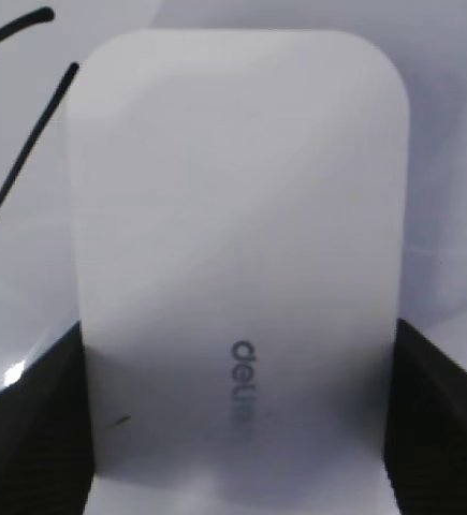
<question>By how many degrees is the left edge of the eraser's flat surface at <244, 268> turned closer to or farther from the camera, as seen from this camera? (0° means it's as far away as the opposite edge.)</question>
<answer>closer by 2°</answer>
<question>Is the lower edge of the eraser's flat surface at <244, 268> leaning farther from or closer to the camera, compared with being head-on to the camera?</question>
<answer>farther</answer>
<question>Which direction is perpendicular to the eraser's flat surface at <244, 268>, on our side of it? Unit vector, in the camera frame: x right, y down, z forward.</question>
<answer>[0.01, 0.26, -0.97]</answer>
